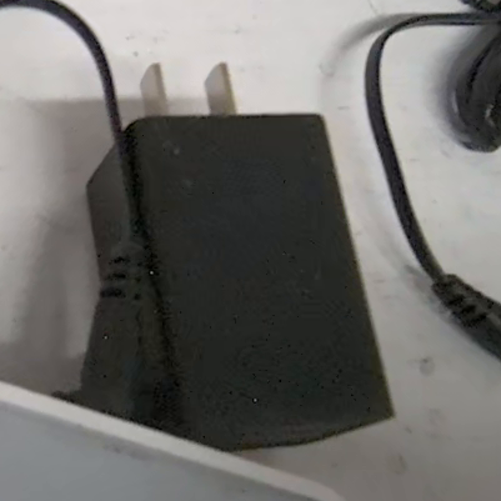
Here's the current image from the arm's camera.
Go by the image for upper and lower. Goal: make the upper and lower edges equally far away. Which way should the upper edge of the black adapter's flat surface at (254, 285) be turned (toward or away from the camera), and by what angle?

turn it 22° toward the camera

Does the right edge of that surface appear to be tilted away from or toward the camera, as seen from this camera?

away

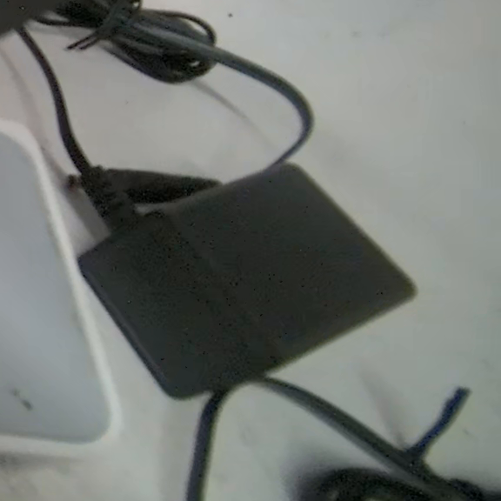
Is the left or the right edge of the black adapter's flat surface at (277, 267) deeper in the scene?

right

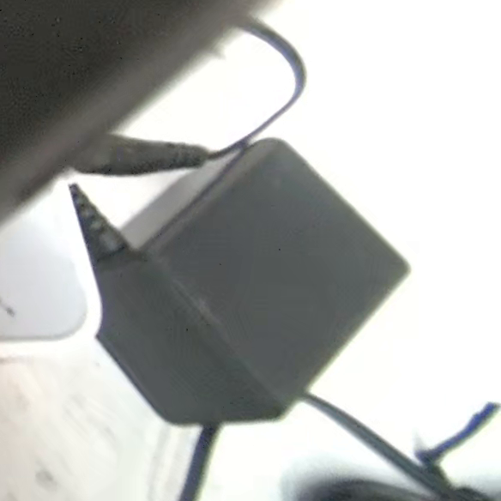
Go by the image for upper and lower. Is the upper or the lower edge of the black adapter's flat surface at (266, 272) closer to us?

lower

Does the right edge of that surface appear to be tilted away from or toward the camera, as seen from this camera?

away

